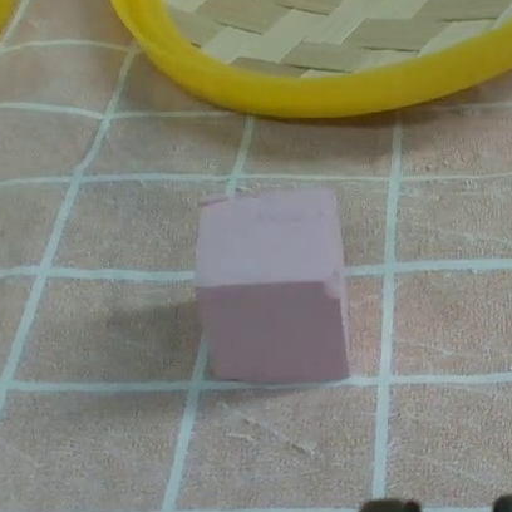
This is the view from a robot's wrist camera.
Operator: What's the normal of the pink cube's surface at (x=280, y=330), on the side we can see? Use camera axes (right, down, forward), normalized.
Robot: x=-0.08, y=0.66, z=-0.75
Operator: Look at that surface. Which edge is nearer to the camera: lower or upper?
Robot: upper
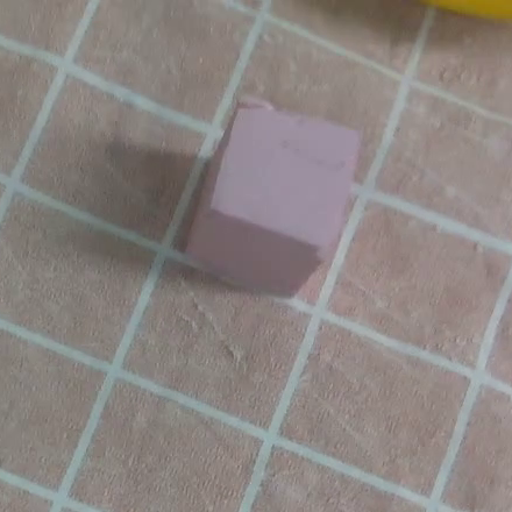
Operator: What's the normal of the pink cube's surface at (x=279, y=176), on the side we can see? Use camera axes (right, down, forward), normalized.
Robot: x=0.24, y=-0.39, z=-0.89
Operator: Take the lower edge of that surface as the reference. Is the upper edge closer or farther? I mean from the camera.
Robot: farther
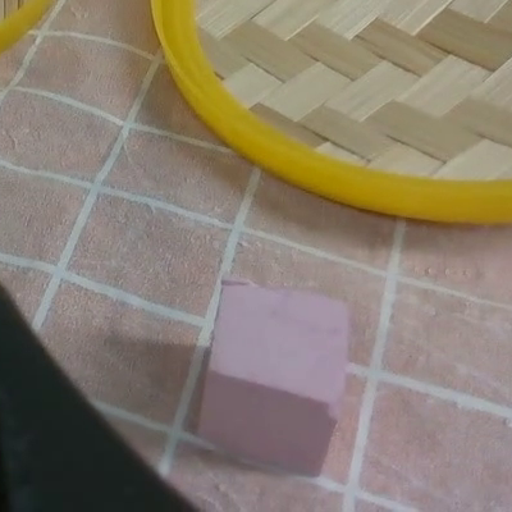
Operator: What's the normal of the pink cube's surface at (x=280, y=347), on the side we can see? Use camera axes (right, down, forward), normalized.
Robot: x=0.17, y=-0.66, z=-0.73
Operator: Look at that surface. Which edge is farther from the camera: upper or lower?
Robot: upper
